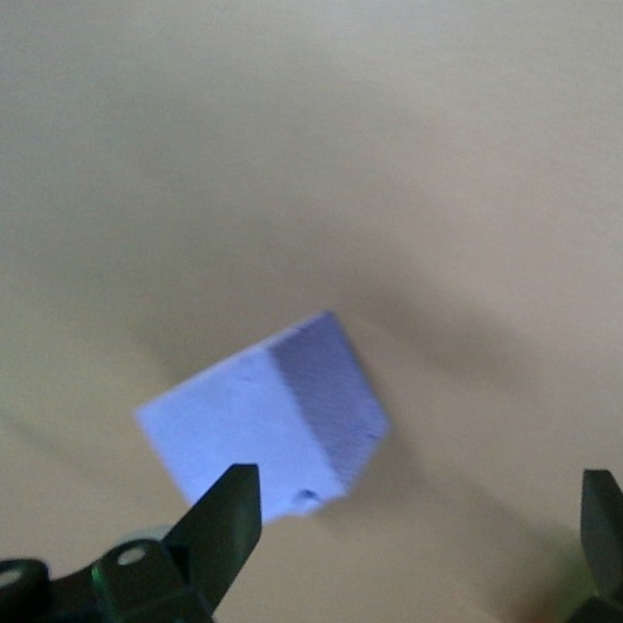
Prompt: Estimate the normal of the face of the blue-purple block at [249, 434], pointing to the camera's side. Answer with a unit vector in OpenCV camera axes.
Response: [-0.38, 0.21, -0.90]

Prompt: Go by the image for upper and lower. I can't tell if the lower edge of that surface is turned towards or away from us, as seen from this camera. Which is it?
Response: away from us

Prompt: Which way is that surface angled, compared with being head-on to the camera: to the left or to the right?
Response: to the left

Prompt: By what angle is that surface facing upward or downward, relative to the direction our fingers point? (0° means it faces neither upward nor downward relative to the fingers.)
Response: 5 deg downward

